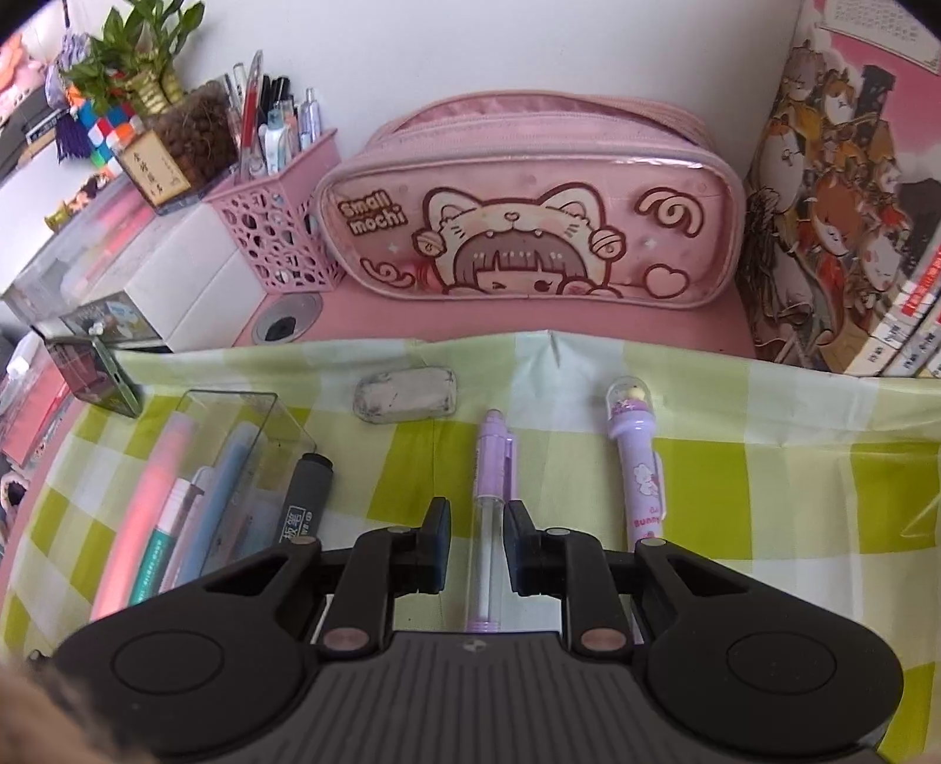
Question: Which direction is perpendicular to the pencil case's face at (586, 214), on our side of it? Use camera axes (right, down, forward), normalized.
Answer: [-0.15, 0.76, -0.63]

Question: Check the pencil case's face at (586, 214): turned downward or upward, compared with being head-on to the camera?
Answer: down

